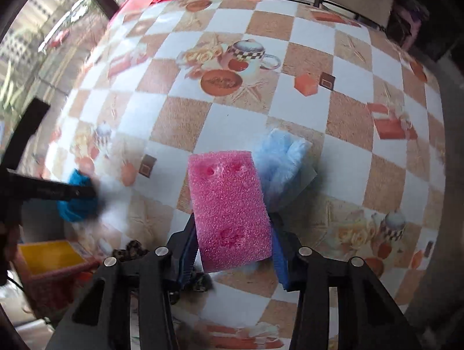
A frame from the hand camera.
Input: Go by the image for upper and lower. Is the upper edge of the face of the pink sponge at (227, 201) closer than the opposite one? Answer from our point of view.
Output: no
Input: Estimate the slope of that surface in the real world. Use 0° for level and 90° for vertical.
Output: 18°
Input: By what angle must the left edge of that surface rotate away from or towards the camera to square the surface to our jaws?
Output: 0°
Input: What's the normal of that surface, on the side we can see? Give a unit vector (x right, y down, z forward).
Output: [0.00, -0.37, -0.93]
